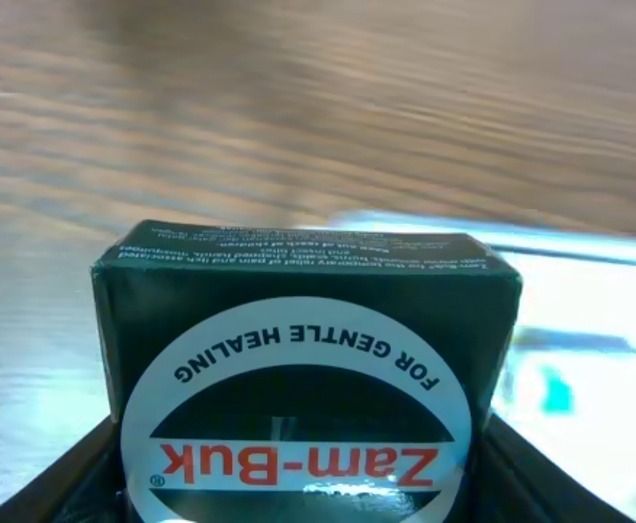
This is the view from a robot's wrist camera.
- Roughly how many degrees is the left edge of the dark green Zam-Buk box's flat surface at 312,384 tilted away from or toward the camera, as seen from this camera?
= toward the camera by 5°
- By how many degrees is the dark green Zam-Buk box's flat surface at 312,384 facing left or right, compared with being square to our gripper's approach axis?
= right by 2°
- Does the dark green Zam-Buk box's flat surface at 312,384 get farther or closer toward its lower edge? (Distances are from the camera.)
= farther
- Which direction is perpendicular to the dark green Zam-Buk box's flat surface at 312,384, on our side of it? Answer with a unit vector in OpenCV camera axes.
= [0.09, 0.26, -0.96]
